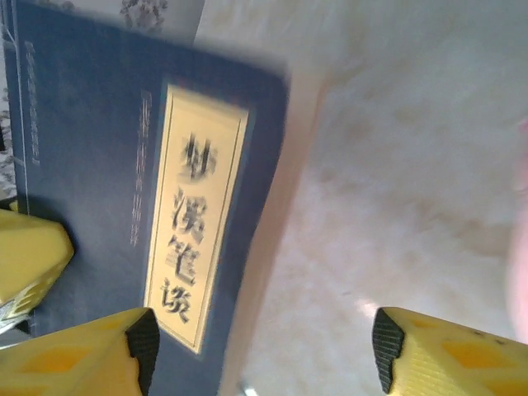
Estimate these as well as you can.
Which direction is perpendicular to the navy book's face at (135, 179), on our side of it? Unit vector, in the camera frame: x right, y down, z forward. x=-0.46, y=0.26, z=-0.85
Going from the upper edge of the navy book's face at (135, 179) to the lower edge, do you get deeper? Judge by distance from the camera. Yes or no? yes
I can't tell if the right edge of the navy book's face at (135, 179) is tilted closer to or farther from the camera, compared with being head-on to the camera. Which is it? closer to the camera
